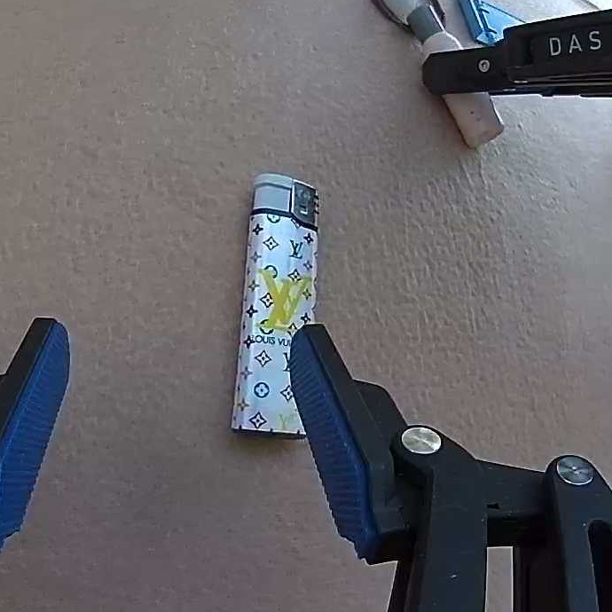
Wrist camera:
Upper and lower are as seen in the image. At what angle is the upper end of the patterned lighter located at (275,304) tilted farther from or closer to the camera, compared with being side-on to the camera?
Farther from the camera by 20 degrees.
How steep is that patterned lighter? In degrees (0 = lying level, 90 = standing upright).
0 degrees.
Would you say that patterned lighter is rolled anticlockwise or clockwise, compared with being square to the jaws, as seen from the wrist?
Clockwise.
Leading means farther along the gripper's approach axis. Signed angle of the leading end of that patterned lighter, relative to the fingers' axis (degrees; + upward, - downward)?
46
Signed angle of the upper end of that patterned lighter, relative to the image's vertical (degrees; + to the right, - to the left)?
9
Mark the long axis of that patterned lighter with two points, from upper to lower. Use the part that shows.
(292,175) and (253,432)
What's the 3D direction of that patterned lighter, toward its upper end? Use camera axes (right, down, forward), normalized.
[0.11, -0.94, 0.32]
